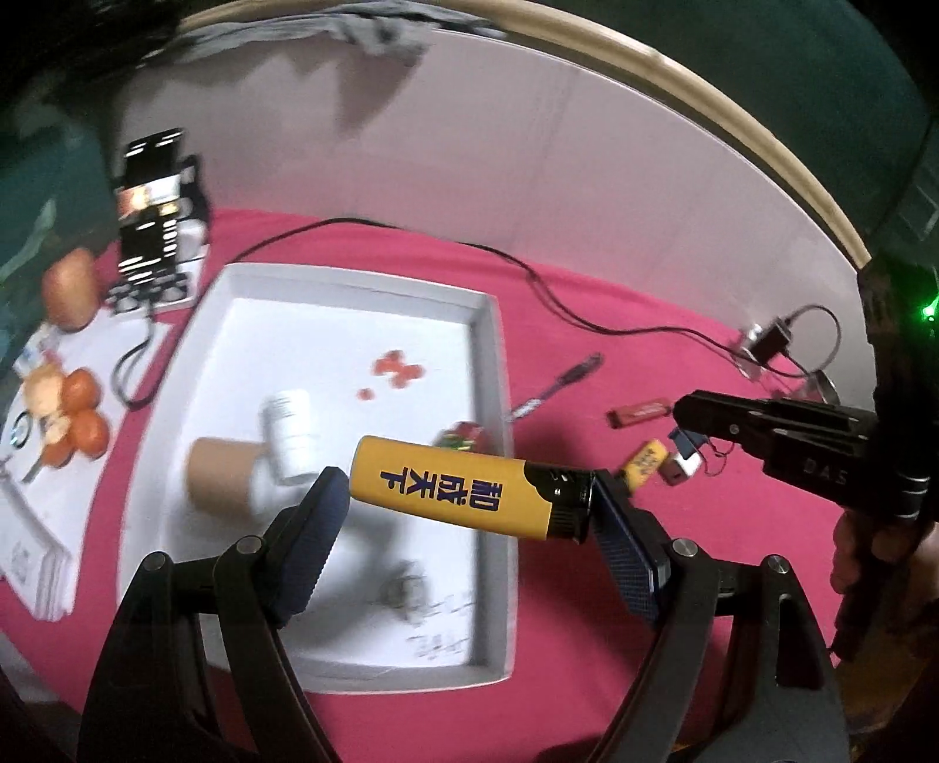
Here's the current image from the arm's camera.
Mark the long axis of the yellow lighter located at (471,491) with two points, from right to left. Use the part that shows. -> (591,507) and (351,466)
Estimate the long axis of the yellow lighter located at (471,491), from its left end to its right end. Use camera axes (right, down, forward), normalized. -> [0.97, 0.11, -0.22]
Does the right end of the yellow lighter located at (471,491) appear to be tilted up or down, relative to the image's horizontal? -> down
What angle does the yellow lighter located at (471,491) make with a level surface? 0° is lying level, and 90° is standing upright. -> 21°
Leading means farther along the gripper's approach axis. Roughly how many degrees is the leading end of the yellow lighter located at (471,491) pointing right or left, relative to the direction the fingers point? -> 75° left
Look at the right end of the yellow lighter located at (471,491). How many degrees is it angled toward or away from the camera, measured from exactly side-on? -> 11° toward
